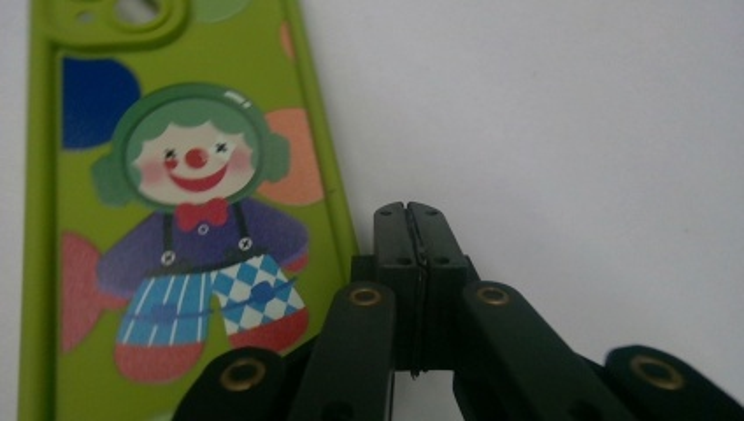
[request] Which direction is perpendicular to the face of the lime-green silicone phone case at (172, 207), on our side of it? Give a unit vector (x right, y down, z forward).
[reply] (0.16, -0.29, -0.94)
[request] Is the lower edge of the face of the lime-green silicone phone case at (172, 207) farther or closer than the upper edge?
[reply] closer
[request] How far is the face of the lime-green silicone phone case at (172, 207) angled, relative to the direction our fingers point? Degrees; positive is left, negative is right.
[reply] -11
